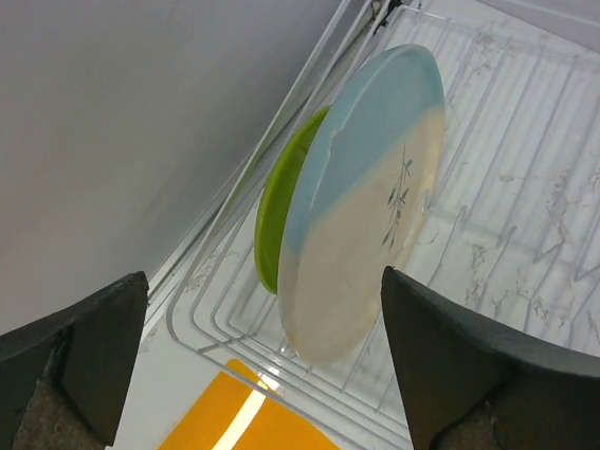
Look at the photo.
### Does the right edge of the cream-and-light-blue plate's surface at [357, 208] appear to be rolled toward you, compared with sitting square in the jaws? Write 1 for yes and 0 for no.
0

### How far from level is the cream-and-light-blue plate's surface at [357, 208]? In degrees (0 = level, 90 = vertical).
73 degrees

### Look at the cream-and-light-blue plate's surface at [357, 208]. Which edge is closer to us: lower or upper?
upper

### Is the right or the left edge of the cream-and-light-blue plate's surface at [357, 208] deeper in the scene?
right

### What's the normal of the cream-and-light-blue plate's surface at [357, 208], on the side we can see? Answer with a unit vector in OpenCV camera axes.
(0.83, 0.32, -0.47)

